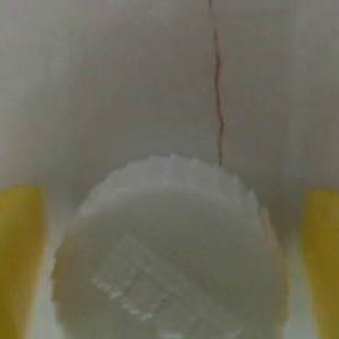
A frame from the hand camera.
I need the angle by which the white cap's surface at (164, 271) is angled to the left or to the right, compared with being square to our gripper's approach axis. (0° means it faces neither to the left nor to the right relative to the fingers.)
left by 4 degrees
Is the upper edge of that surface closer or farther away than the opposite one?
closer
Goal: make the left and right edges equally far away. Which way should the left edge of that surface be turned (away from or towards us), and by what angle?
turn it towards us by 5 degrees
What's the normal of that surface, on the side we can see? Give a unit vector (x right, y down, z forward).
x=-0.06, y=0.35, z=-0.93
